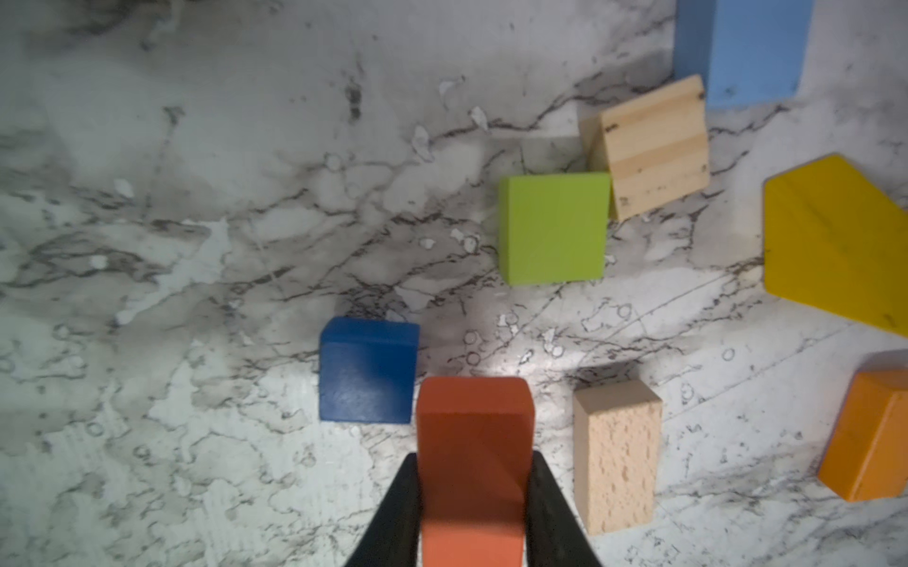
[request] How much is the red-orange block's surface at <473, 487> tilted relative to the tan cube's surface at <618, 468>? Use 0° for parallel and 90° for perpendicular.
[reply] 8 degrees
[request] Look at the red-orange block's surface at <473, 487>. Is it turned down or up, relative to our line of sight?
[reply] down
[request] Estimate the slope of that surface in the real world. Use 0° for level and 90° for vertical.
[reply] 8 degrees
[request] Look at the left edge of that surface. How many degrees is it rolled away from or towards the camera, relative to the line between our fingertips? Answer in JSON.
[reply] {"direction": "away", "degrees": 2}
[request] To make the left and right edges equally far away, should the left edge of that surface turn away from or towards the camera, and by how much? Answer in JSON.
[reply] {"turn": "none", "degrees": 0}
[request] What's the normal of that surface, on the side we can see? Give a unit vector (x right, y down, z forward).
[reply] [-0.05, 0.26, -0.96]
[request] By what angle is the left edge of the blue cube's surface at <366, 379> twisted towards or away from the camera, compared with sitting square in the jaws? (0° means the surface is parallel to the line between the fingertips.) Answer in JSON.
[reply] {"direction": "towards", "degrees": 6}
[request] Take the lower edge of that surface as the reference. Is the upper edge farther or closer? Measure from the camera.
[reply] closer
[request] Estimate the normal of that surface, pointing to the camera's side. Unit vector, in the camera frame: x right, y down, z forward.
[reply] [0.08, 0.28, -0.96]
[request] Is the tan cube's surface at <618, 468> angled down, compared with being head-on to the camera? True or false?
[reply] true
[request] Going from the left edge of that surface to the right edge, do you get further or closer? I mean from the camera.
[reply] further
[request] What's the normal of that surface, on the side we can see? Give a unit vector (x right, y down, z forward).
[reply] [0.09, 0.28, -0.96]
